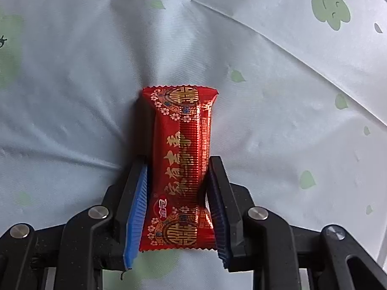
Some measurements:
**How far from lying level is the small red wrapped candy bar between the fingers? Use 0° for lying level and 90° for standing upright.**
5 deg

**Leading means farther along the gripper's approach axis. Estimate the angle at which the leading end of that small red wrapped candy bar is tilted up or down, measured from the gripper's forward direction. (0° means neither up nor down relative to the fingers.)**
63 deg up

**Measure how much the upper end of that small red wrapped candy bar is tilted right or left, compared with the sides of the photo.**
1 deg right

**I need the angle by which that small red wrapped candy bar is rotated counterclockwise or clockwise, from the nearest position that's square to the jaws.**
1 deg clockwise

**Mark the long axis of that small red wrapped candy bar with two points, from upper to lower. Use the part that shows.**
(181, 85) and (177, 253)

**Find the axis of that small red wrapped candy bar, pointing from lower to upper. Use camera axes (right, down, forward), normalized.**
x=0.01, y=-1.00, z=0.01

